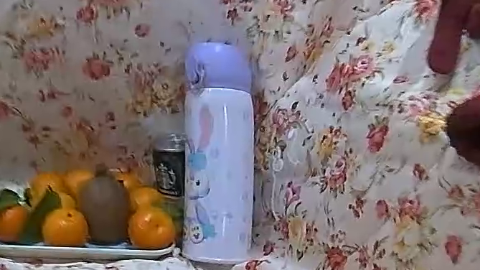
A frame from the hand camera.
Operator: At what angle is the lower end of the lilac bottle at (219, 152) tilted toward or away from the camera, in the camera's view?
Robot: 3 degrees toward the camera
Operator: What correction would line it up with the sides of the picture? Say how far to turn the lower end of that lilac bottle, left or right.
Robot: 0 degrees
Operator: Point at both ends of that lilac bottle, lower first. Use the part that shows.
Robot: (215, 263) and (216, 42)
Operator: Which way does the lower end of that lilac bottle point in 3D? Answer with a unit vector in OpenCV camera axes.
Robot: (-0.03, 1.00, -0.08)
